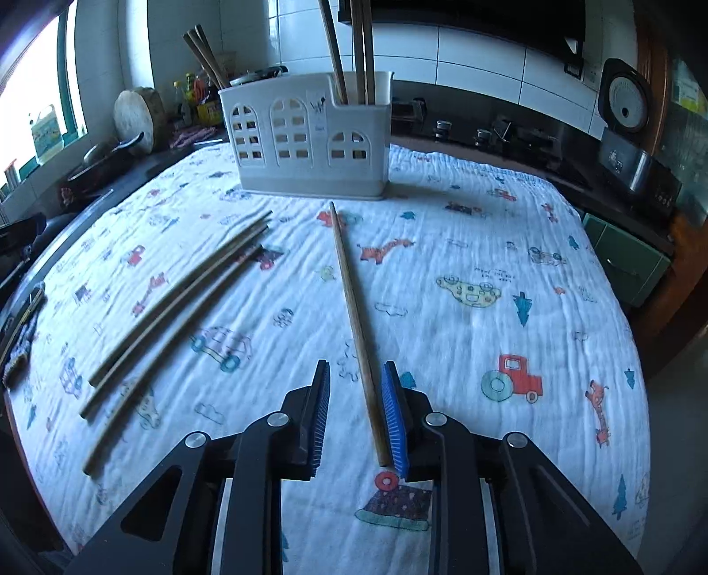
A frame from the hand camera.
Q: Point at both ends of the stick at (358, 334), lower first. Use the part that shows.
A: (385, 466) and (331, 202)
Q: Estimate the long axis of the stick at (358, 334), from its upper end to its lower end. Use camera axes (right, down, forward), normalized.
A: (0.16, 0.73, -0.66)
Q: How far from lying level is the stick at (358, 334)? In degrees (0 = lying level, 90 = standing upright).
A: 2°
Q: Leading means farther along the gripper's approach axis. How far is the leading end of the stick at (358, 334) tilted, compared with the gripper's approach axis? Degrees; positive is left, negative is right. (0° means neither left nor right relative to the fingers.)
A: 11
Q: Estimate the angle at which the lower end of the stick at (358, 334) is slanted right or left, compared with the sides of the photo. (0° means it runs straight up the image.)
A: right by 12°
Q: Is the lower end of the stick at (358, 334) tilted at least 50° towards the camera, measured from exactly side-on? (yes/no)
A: no
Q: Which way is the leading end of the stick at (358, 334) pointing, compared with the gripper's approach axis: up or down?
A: up
